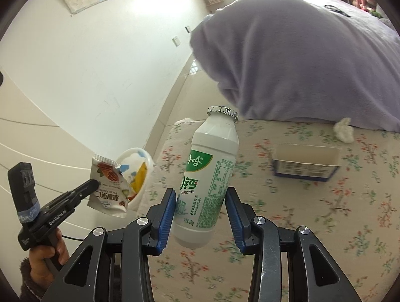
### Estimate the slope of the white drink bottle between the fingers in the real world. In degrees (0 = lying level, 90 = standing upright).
22°

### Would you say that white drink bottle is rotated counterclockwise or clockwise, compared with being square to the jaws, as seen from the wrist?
clockwise

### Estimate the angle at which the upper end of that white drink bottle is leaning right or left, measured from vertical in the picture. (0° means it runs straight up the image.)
15° right

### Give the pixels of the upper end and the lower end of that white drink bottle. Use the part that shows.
224,106 and 187,247

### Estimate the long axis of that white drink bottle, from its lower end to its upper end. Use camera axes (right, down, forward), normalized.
x=0.25, y=-0.97, z=-0.02

